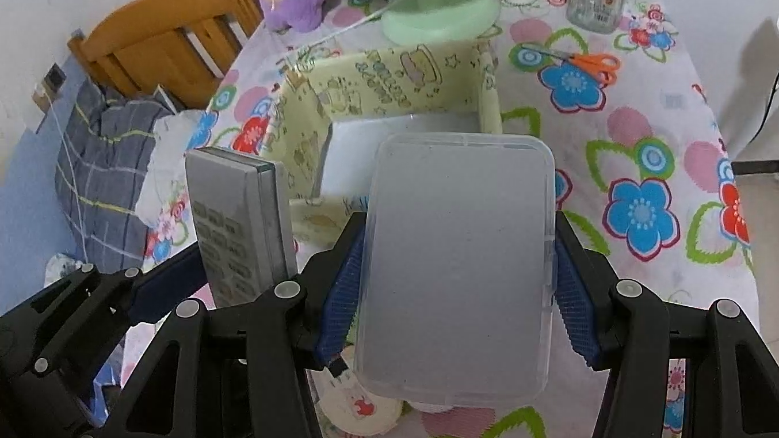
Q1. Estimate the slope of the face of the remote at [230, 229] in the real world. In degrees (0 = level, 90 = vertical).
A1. 43 degrees

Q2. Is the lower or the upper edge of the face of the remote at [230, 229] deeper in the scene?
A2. lower

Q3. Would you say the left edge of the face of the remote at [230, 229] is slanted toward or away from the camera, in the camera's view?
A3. away

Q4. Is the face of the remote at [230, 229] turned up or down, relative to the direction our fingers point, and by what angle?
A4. up by 8 degrees

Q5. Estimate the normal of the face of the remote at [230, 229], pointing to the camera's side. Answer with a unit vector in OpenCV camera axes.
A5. [-0.44, 0.34, -0.83]

